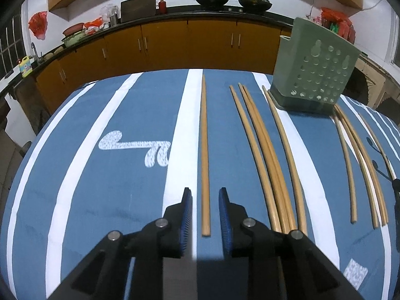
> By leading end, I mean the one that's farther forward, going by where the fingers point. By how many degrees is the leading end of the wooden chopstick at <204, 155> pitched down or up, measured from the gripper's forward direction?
Up by 36 deg
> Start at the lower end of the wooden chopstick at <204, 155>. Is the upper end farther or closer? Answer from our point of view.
Farther
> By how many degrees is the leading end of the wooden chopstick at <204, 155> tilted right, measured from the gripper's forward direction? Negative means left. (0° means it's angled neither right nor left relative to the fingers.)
-1
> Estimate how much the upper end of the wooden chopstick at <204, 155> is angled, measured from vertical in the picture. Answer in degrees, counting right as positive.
-1
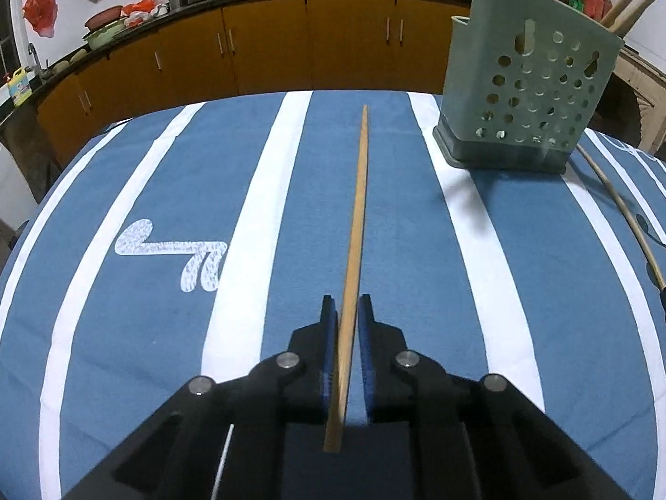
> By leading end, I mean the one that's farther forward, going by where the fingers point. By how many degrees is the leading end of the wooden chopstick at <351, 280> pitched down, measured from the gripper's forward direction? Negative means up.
-35
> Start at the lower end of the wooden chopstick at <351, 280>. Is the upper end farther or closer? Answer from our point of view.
Farther
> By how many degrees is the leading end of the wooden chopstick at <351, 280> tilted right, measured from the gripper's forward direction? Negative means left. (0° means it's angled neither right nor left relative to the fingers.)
6
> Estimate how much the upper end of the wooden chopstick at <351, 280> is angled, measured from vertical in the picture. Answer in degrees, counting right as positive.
5
